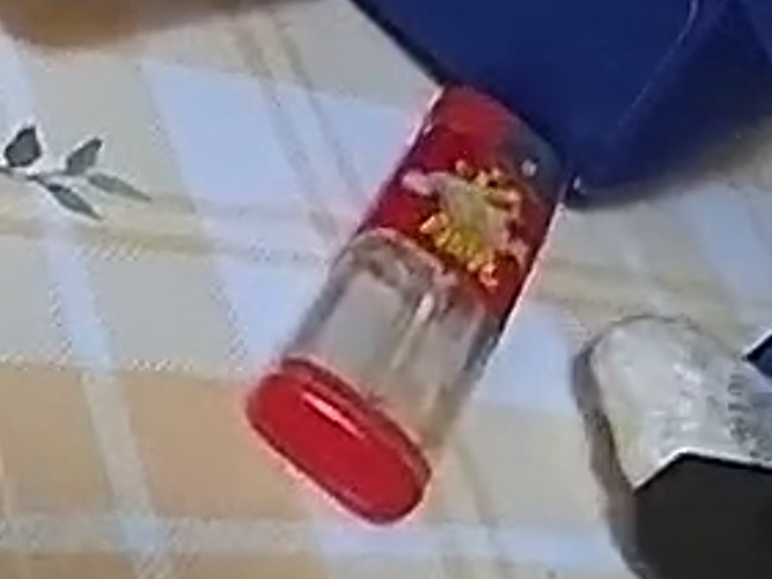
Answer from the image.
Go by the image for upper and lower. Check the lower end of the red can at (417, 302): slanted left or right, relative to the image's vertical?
left
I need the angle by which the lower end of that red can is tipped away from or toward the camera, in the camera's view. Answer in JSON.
{"direction": "toward", "degrees": 52}
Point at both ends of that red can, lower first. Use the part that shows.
(312, 487) and (518, 115)
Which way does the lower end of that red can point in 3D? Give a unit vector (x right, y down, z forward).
[-0.32, 0.54, -0.78]
